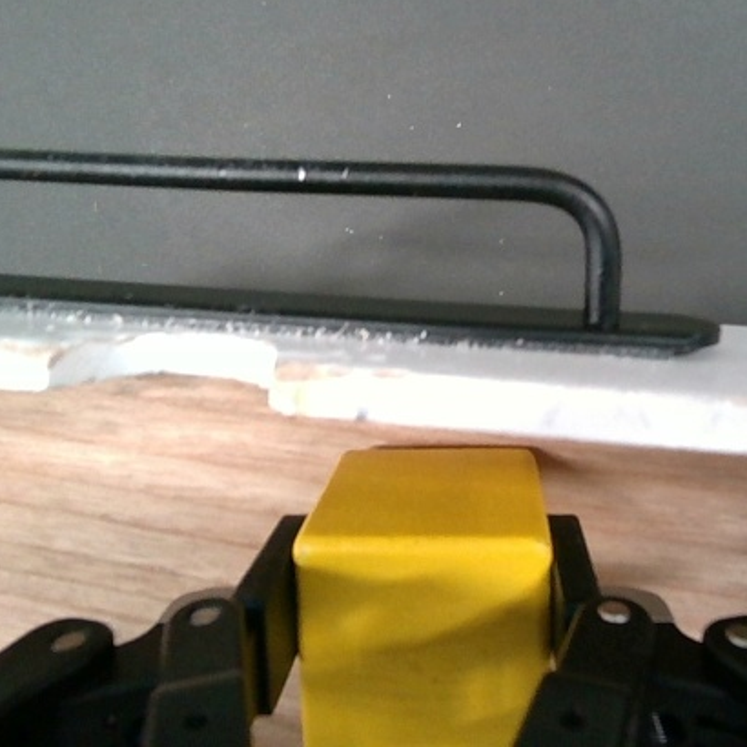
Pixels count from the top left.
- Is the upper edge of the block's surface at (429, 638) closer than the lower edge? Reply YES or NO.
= YES
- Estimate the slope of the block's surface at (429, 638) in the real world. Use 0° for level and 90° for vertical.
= 6 degrees
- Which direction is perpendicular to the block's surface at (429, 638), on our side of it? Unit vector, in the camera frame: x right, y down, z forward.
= [-0.13, 0.23, -0.96]
